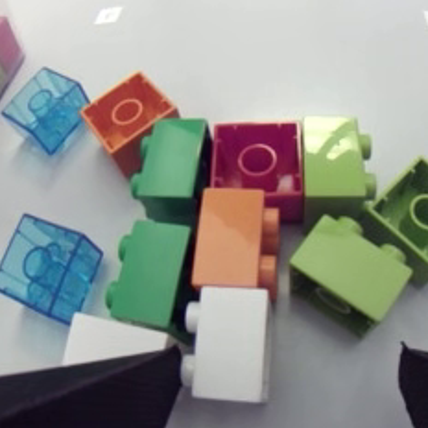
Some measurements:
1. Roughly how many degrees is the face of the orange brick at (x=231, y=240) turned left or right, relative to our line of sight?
6° left
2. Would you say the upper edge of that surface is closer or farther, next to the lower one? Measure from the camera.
farther
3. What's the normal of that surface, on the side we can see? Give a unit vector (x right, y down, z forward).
x=-0.14, y=-0.43, z=-0.89
